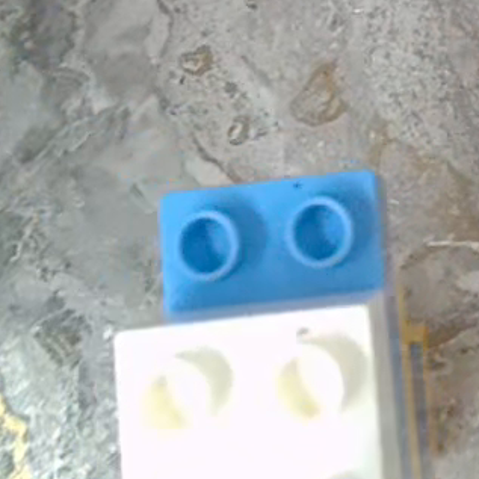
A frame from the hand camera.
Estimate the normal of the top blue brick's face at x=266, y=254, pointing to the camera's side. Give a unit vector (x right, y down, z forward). (-0.14, -0.16, -0.98)
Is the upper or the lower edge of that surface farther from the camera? Upper.
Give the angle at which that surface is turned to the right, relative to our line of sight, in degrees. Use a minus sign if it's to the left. -7
